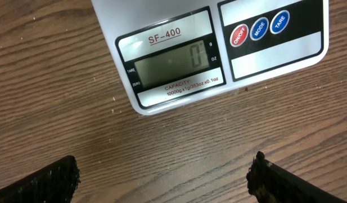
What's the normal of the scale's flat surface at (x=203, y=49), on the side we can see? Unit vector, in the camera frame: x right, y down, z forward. (0.06, 0.32, -0.94)
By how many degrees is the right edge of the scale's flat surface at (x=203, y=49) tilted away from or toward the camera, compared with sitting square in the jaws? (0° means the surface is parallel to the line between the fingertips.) 2° away from the camera
